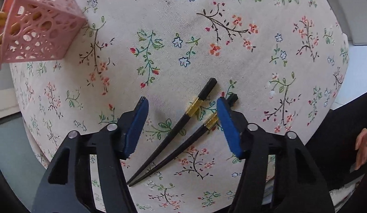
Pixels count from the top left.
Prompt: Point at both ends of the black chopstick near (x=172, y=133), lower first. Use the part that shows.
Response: (x=127, y=183) and (x=215, y=78)

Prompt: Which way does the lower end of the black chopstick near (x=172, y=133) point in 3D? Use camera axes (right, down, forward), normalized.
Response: [-0.56, 0.76, 0.32]

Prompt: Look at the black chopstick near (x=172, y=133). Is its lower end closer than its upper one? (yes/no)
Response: no

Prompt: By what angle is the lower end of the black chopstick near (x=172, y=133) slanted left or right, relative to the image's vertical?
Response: left by 40 degrees

